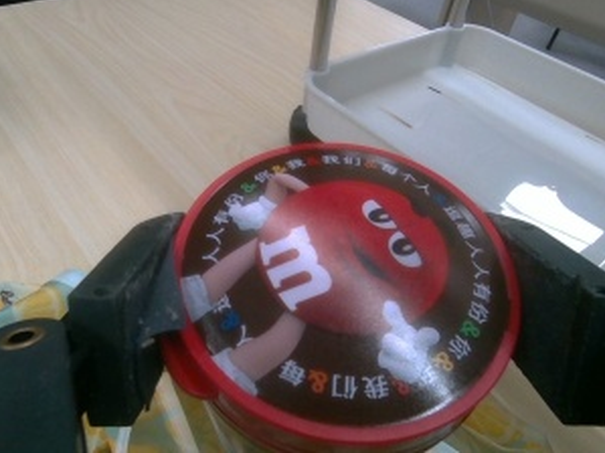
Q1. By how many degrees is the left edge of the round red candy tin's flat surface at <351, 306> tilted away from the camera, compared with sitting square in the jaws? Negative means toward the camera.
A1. -2

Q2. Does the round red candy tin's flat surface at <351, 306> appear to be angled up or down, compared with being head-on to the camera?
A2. Up.

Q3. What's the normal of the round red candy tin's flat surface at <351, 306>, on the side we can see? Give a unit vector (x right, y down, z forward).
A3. (0.07, -0.57, -0.82)

